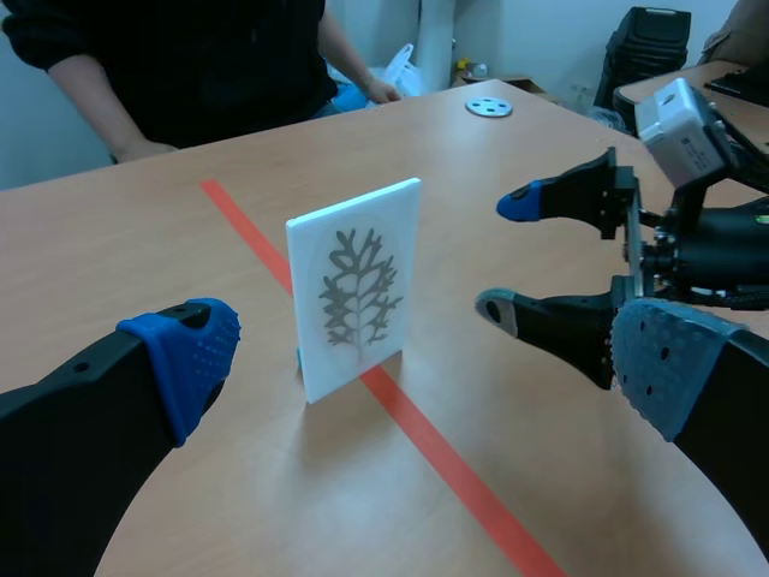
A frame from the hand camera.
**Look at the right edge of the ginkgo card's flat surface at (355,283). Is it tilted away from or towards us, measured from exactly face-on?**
Away

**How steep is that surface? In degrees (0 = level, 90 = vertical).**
88 deg

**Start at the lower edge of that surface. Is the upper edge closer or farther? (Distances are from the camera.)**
Closer

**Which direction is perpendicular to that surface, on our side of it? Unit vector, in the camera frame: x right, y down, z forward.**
(0.61, 0.52, -0.59)

